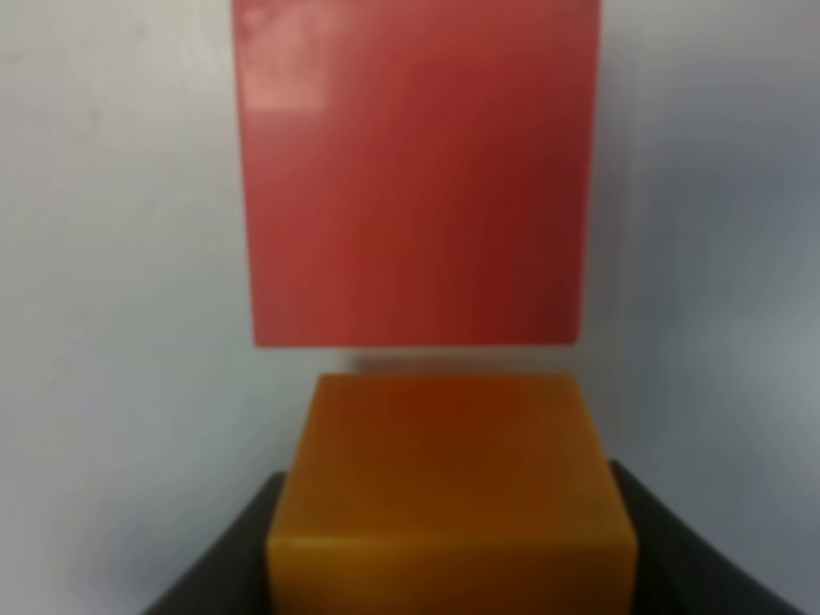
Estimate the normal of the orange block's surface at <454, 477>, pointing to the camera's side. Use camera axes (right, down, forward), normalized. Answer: x=0.00, y=-0.89, z=-0.45
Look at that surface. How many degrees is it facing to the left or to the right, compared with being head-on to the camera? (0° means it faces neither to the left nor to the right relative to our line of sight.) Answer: 3 degrees right
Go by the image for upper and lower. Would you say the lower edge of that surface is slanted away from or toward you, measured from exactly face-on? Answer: toward
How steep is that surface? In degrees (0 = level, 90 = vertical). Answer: 79 degrees
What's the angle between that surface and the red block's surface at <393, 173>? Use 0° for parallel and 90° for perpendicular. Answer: 79 degrees
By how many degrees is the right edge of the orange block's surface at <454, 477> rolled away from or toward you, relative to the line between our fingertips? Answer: 1 degree toward
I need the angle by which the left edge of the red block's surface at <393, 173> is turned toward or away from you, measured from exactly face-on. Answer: 0 degrees
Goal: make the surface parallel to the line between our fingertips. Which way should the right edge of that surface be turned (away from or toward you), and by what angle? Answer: turn it 1 degree away from me
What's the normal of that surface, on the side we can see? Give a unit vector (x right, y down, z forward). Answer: x=0.01, y=0.28, z=-0.96
